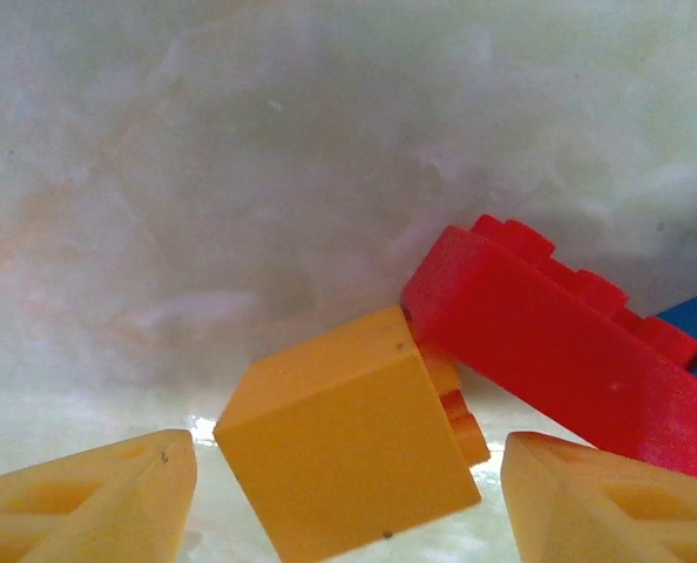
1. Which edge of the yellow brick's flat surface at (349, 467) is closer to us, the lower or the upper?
upper
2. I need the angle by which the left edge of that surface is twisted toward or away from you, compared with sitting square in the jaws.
0 degrees
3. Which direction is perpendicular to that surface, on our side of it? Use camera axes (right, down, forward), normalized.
[0.00, 0.20, -0.98]
